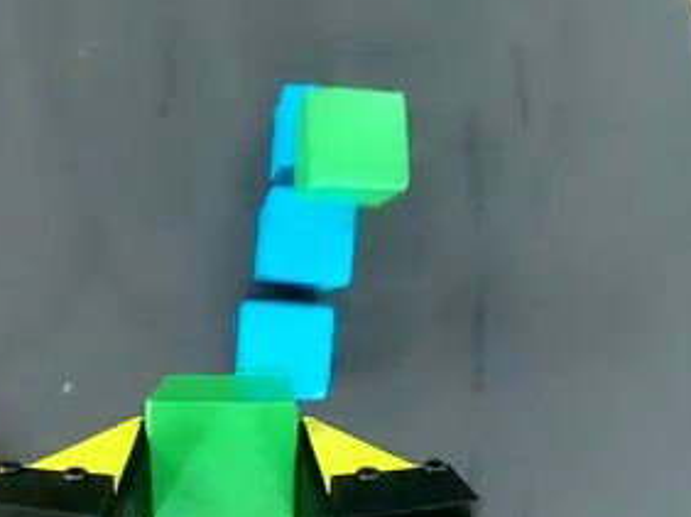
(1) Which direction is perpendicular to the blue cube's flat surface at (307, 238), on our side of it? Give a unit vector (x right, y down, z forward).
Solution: (0.23, -0.08, -0.97)
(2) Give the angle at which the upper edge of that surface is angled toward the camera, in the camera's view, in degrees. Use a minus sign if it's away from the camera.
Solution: -7
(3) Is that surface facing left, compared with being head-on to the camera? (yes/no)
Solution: No
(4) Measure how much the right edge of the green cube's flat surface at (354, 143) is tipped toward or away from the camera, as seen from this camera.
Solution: 15° away from the camera
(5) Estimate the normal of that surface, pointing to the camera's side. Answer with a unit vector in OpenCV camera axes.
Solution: (0.24, -0.04, -0.97)
